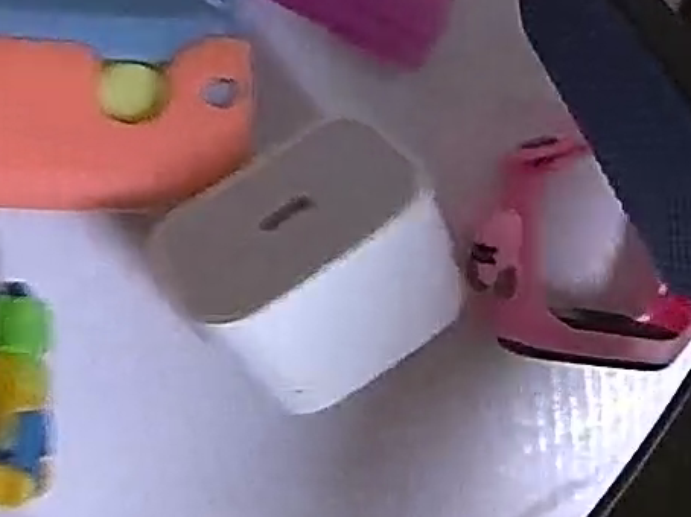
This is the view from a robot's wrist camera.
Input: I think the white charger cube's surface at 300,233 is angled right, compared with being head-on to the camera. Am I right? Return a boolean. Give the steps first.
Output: Normal (right, down, forward): x=-0.27, y=-0.49, z=-0.83
Result: False
